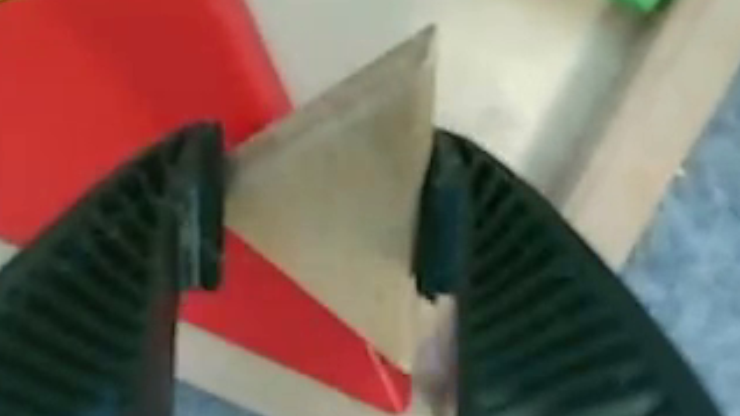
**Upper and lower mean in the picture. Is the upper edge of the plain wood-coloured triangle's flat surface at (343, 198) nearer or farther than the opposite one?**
Nearer

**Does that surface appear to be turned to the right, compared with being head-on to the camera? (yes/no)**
No

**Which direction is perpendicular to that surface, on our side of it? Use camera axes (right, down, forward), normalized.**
x=-0.18, y=0.60, z=-0.78

